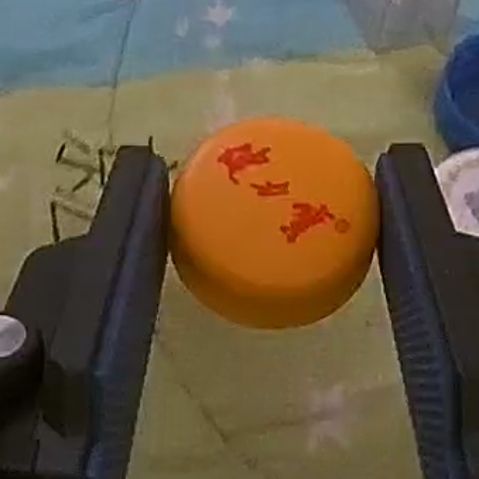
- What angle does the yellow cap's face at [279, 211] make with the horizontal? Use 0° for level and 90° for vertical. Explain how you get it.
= Normal (right, down, forward): [-0.05, -0.33, -0.94]
Up: [0.06, -0.46, -0.88]
Result: 11 degrees
